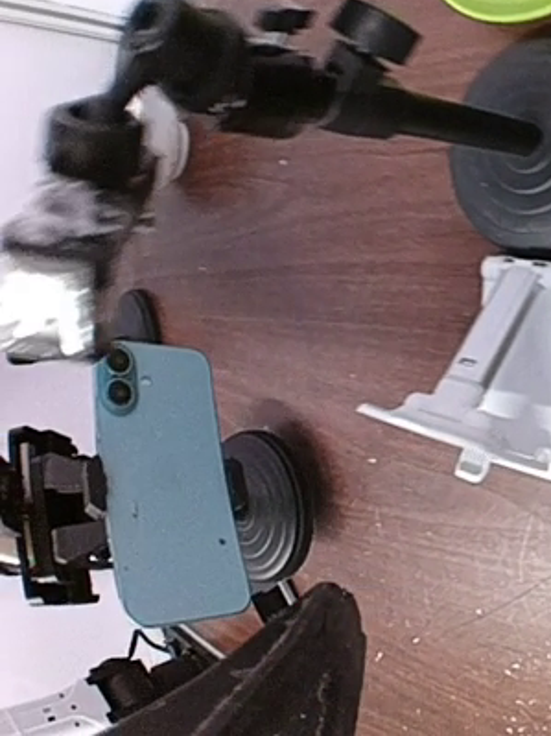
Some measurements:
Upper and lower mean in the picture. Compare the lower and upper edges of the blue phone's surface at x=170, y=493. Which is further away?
The upper edge
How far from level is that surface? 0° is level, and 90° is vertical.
87 degrees
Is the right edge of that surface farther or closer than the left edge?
Farther
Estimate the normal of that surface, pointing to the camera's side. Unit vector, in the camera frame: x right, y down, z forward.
(0.44, -0.40, -0.81)
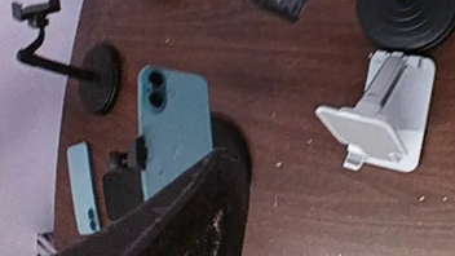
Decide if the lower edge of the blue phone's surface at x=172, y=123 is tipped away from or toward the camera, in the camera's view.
Toward the camera
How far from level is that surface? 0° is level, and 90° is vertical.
80 degrees
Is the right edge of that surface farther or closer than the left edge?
Farther
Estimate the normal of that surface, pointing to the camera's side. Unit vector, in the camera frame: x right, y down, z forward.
(0.62, -0.17, -0.76)
